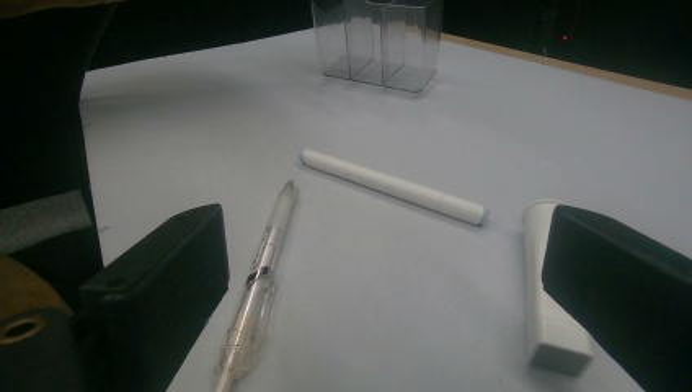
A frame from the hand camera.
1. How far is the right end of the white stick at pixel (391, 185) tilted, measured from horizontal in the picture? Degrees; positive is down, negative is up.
19
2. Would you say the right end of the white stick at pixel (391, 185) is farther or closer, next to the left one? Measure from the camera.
Closer.
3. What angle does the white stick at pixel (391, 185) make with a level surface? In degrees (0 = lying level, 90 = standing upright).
0 degrees.
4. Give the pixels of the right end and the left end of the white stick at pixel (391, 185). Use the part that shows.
(486, 218) and (300, 155)
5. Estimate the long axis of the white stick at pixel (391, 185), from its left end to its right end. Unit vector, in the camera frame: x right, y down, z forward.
x=0.83, y=0.31, z=-0.46
